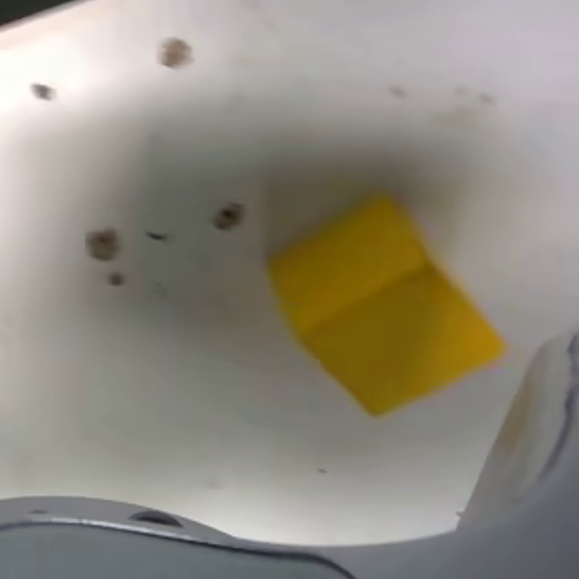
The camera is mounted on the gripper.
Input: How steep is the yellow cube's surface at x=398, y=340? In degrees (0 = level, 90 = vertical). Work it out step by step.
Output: Normal (right, down, forward): x=0.18, y=0.55, z=-0.82
Up: x=0.19, y=0.57, z=-0.80
Result: 2°
